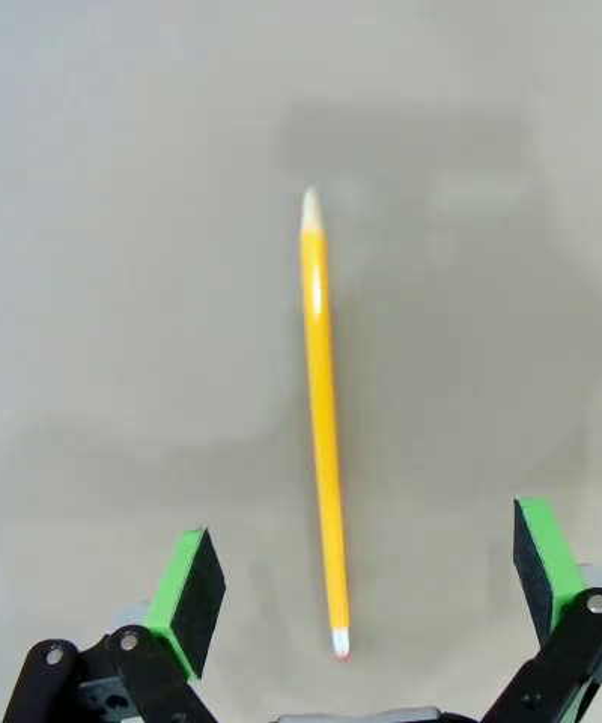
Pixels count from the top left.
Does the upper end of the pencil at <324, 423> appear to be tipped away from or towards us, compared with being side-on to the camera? towards us
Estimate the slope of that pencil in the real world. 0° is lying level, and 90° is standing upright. 0 deg
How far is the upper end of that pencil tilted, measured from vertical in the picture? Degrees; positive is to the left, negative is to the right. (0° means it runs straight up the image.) 4
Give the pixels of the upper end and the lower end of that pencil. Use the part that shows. <310, 188> and <343, 657>
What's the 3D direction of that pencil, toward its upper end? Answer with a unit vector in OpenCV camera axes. x=-0.07, y=-0.97, z=-0.22
